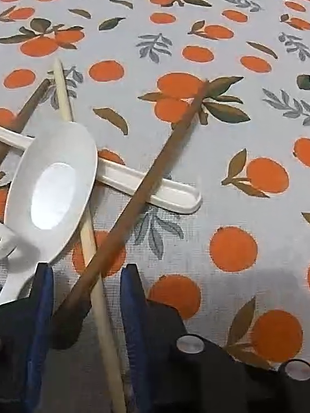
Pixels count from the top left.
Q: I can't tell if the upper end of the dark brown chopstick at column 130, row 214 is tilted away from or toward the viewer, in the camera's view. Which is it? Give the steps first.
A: Ends: upper column 208, row 82; lower column 47, row 343
Axis, lower to upper (right, down, forward): (0.43, -0.74, 0.51)
Result: Away.
